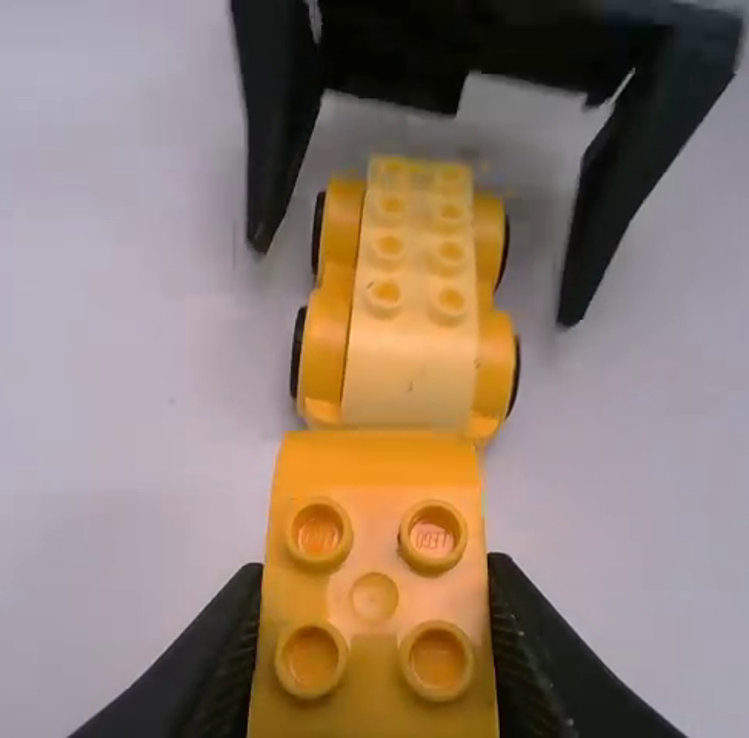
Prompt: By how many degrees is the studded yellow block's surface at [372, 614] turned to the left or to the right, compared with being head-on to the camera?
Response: Right by 1 degree.

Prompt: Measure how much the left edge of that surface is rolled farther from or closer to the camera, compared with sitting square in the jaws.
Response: Closer by 1 degree.

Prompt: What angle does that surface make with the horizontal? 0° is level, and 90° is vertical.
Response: 7 degrees.

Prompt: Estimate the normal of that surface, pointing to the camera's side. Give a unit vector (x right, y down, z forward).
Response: x=0.01, y=-0.48, z=-0.88

